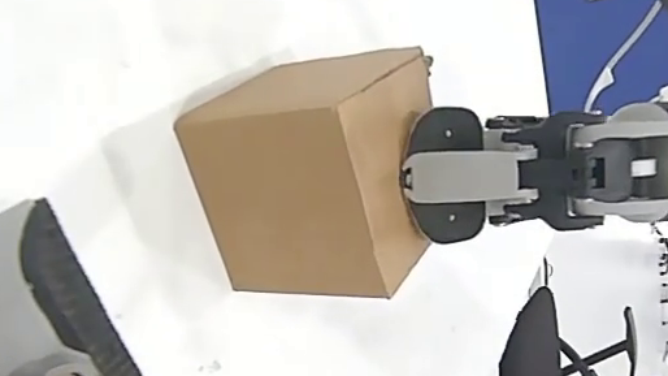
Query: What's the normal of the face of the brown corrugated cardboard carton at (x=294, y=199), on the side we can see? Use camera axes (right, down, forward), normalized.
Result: [-0.46, 0.40, -0.80]
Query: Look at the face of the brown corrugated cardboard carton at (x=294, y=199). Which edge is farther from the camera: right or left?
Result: the left edge
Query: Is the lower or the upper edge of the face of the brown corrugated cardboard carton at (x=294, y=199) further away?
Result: the lower edge
